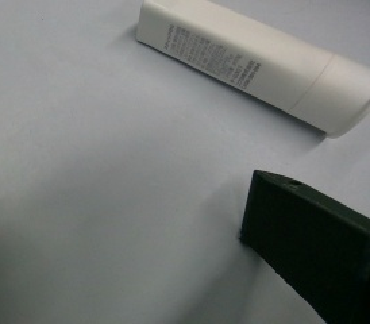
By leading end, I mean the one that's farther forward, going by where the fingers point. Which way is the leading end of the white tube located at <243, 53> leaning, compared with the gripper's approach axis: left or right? Left
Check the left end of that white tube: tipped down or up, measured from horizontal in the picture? Up
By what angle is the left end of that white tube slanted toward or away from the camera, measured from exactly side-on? 2 deg away from the camera
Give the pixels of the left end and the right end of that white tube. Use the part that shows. <141, 8> and <369, 108>
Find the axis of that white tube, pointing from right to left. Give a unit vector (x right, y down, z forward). [-0.85, -0.52, 0.01]
